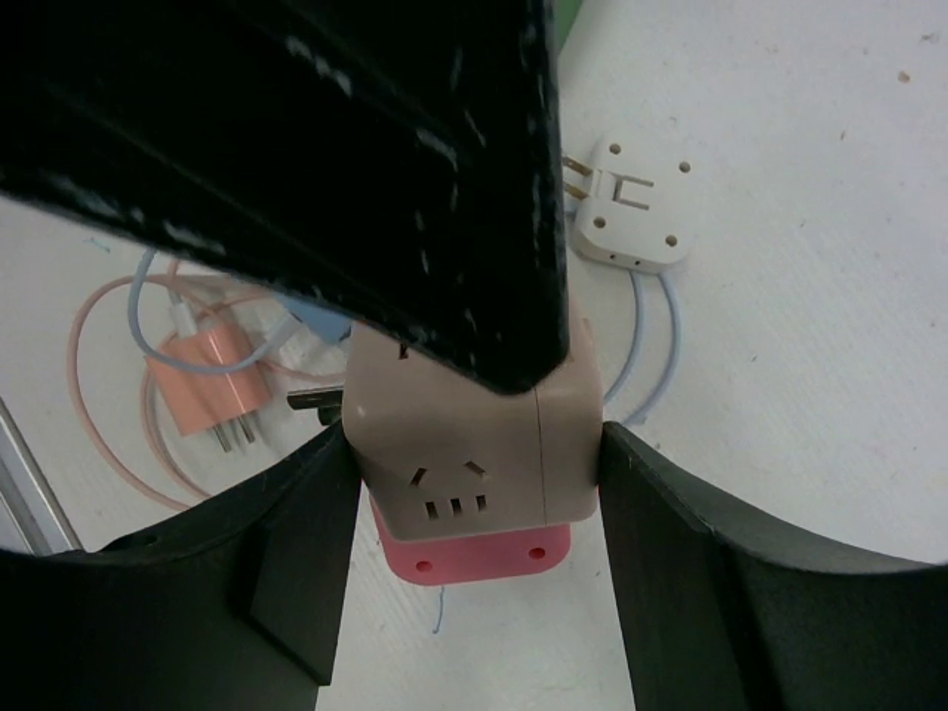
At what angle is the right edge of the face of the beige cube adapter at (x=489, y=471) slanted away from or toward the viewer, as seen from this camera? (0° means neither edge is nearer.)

6 degrees away

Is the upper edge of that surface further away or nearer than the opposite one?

nearer

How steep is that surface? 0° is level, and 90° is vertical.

48 degrees

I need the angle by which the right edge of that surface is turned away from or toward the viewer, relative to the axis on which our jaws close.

4 degrees away

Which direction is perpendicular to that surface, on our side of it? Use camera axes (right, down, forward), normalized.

x=0.05, y=0.65, z=-0.76

